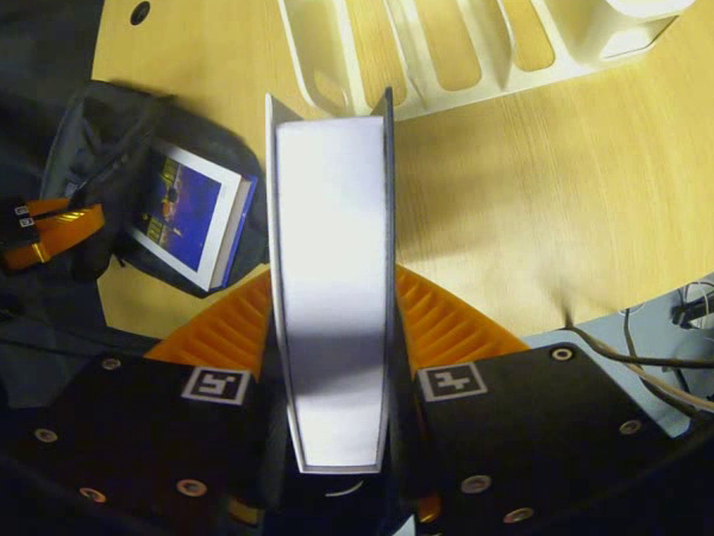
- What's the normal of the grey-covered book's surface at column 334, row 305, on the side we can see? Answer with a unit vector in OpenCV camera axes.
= x=0.05, y=0.26, z=-0.97
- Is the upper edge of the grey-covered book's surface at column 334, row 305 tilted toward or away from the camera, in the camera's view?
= Toward
